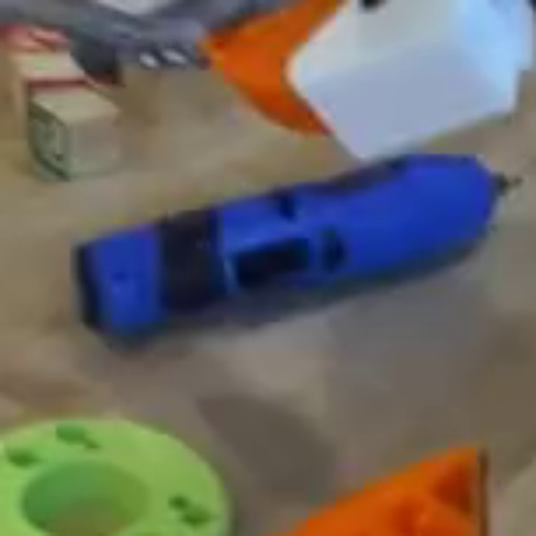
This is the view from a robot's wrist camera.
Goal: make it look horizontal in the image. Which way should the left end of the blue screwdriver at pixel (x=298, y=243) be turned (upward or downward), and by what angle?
Turn it up by 14 degrees.
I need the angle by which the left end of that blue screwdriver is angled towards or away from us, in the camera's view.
Towards by 29 degrees.
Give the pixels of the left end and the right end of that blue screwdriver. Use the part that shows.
(x=76, y=296) and (x=512, y=191)
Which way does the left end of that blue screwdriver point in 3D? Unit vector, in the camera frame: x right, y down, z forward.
(-0.87, 0.23, -0.44)
